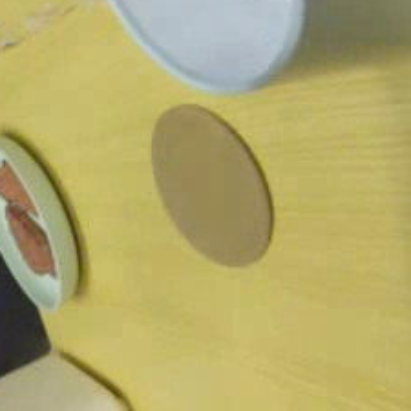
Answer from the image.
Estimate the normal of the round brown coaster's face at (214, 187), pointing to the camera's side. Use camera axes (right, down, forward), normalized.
(-0.80, 0.34, -0.50)
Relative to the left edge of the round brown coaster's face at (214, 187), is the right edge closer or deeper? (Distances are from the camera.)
Closer
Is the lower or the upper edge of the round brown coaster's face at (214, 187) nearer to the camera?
Upper
